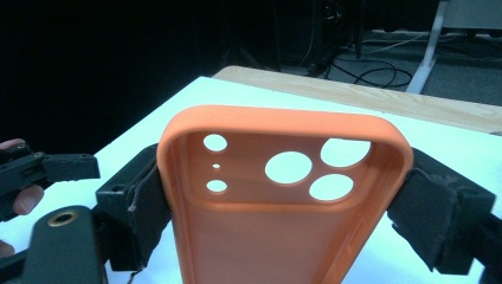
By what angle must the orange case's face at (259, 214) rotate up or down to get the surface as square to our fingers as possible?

turn it up by 13 deg

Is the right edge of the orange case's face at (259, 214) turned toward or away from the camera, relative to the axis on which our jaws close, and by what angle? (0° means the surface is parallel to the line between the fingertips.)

0 deg

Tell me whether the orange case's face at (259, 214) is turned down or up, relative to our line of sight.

down

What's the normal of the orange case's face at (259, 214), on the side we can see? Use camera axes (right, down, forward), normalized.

x=0.01, y=0.51, z=-0.86

